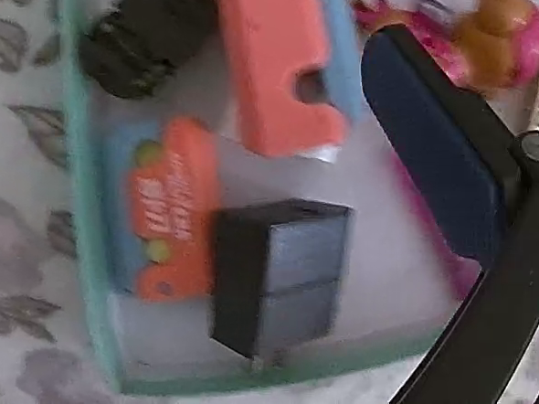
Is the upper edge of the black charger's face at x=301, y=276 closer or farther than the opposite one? Closer
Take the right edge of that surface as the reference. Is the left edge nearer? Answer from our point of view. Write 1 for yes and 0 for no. 1
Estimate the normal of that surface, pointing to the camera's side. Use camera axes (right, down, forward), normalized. (0.57, 0.22, -0.79)
